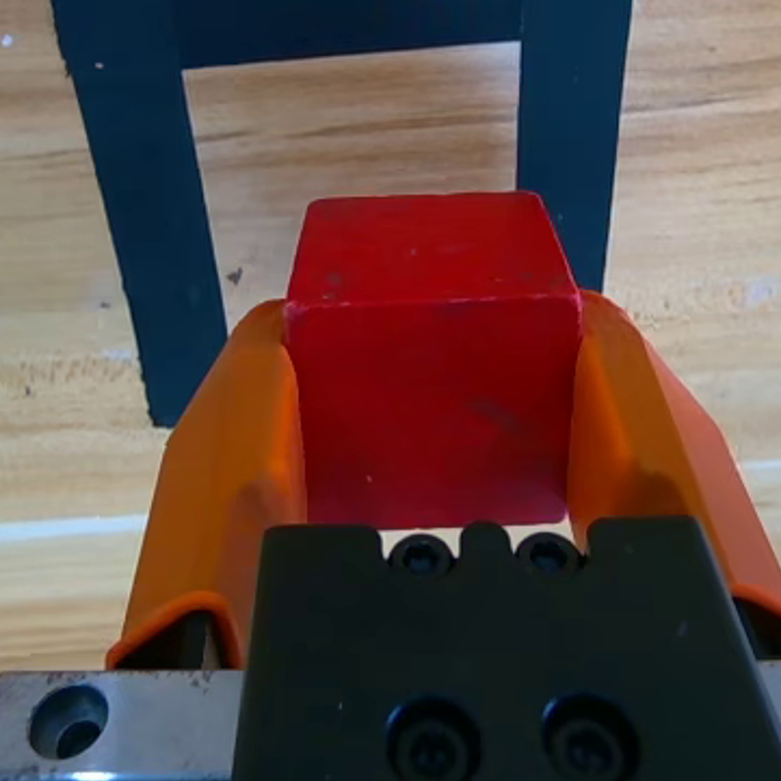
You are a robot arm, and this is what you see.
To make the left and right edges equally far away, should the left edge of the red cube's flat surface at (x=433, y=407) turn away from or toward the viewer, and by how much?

Turn it 6° away from the viewer

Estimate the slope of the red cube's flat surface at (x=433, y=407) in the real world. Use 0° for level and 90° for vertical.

4°

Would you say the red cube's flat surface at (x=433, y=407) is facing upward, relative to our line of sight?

No

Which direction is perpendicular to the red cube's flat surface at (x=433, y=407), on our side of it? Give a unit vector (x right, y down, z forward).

[0.04, 0.56, -0.83]

